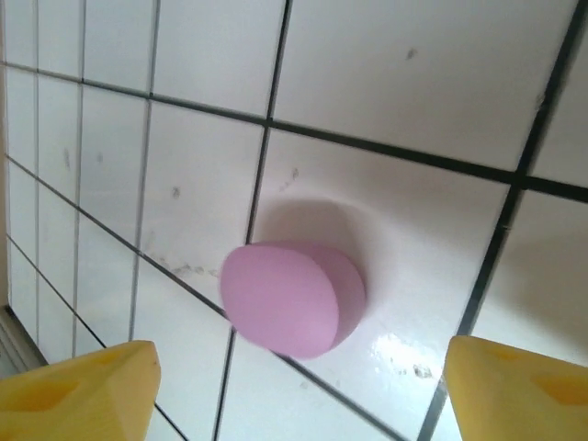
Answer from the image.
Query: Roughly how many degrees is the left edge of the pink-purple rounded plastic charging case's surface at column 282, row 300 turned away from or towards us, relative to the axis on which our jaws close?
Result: 36° away
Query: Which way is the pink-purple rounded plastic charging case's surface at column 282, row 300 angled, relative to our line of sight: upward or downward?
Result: Down
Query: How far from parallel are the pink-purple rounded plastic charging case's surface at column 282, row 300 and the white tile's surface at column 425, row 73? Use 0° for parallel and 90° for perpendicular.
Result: 3°
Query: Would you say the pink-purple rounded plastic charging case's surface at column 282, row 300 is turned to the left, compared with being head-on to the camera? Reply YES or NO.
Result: YES
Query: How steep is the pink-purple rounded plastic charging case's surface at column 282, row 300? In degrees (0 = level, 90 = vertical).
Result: 3°
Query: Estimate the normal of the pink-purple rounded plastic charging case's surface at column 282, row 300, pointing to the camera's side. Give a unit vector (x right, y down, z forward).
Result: x=-0.59, y=0.09, z=-0.80
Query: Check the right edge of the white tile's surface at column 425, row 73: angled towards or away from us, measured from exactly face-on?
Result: Towards
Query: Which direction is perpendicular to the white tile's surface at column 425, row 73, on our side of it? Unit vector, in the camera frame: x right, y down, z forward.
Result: x=-0.63, y=0.09, z=-0.77
